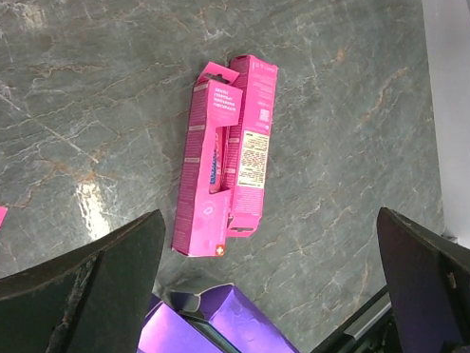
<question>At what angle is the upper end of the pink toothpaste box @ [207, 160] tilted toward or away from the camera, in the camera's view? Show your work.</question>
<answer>Ends: upper [217, 64]; lower [196, 256]
Axis, lower to upper (right, down, forward): [0.10, -0.99, 0.06]
Result: 6° away from the camera.</answer>
